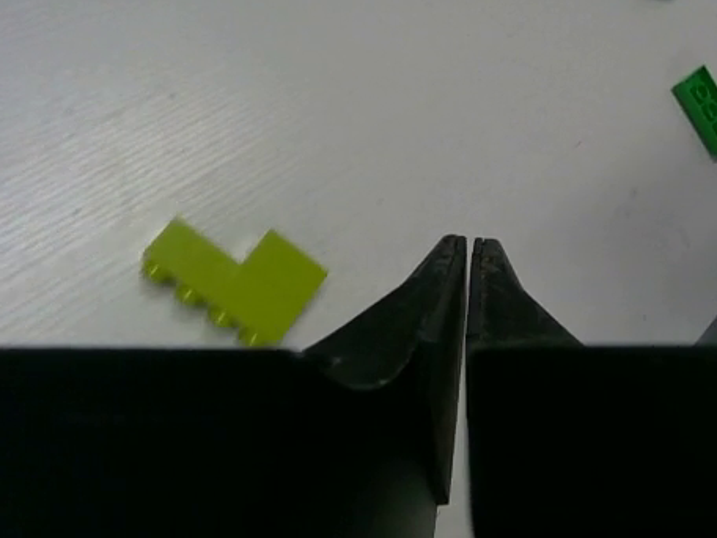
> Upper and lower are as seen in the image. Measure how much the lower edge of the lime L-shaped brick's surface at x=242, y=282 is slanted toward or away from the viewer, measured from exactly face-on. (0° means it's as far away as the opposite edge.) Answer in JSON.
{"direction": "toward", "degrees": 3}
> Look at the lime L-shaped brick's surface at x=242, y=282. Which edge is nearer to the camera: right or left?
The left edge.
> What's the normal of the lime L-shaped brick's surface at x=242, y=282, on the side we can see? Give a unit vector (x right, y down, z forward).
[0.30, -0.07, -0.95]
